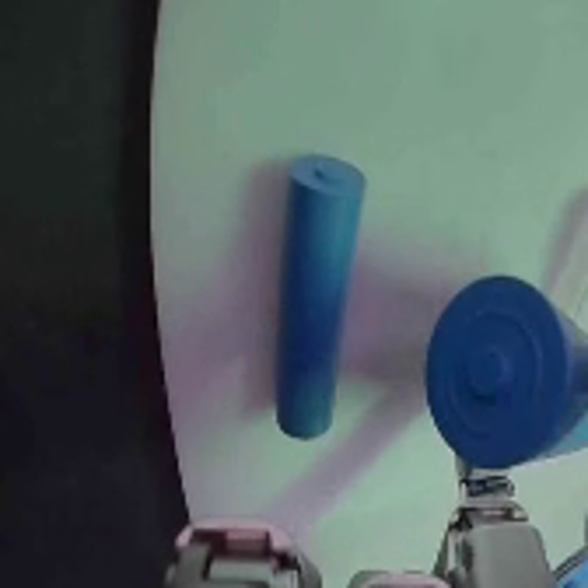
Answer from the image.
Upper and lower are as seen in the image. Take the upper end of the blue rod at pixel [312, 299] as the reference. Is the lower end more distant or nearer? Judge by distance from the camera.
more distant
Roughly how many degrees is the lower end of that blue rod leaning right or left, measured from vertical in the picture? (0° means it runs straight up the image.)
left by 6°
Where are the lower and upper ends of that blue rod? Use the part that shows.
[301, 439] and [333, 157]
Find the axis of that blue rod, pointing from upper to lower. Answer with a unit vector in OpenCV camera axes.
(-0.08, 0.85, 0.52)
